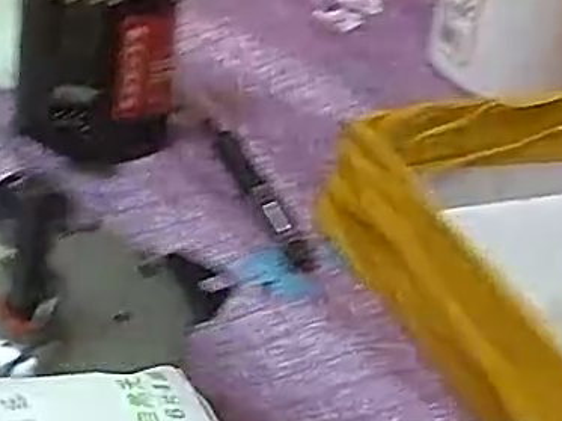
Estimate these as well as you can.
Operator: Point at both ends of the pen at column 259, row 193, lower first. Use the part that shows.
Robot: column 312, row 270 and column 205, row 116
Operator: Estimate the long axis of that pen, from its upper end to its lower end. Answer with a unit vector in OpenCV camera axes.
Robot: [0.47, 0.66, -0.59]
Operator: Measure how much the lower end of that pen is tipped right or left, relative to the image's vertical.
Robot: right by 35°
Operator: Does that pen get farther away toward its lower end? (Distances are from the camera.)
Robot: no
